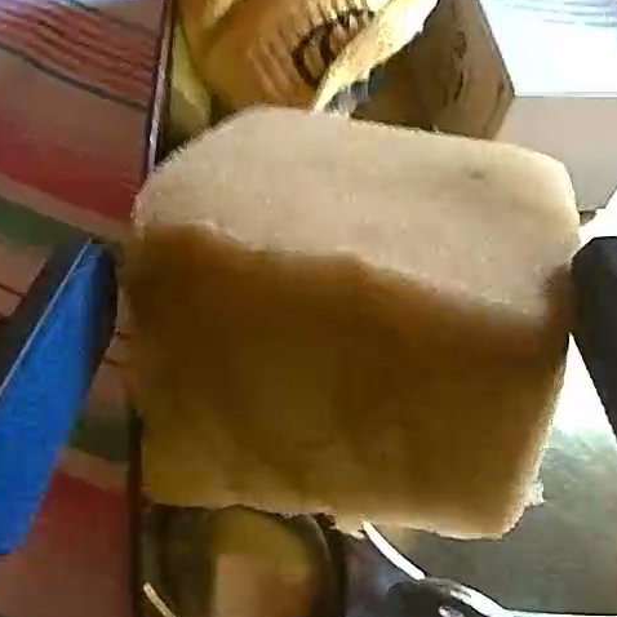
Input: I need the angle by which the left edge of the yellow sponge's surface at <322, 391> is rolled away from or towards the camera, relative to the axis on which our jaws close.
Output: 12 degrees away
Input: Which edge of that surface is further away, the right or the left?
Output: left
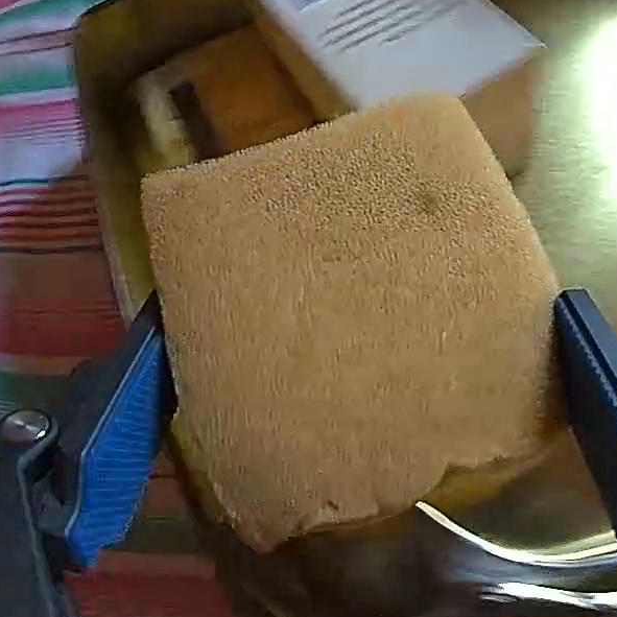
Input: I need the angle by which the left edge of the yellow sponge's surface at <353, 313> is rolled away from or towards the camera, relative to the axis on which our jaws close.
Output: 1 degree away
